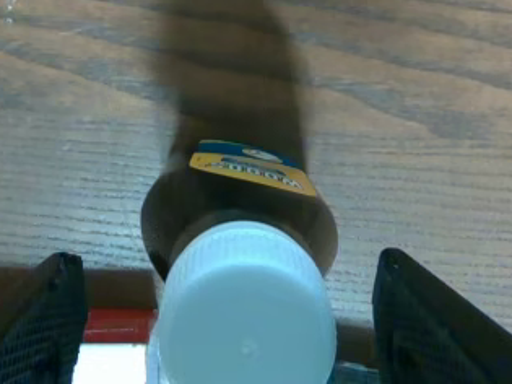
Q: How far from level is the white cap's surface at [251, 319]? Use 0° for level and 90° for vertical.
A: 14 degrees
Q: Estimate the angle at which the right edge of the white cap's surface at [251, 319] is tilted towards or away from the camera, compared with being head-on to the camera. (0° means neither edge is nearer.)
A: Away from the camera by 8 degrees
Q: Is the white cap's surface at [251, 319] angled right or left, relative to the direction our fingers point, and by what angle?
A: Right by 5 degrees
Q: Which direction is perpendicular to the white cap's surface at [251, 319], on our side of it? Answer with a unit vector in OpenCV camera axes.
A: [0.14, 0.01, -0.99]
